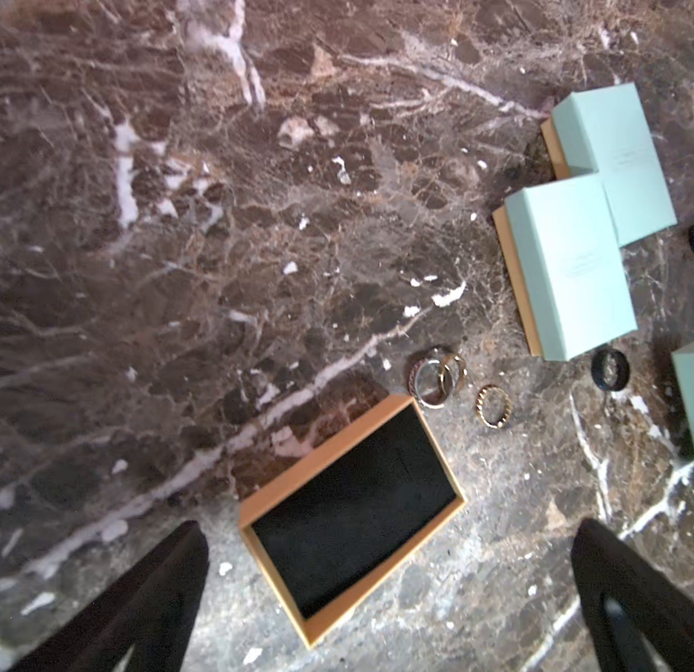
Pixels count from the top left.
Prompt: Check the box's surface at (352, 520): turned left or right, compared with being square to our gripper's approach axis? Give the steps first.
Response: Normal (right, down, forward): (0.25, 0.00, -0.97)
Fingers: (0.09, -0.47, 0.88)
Result: Right

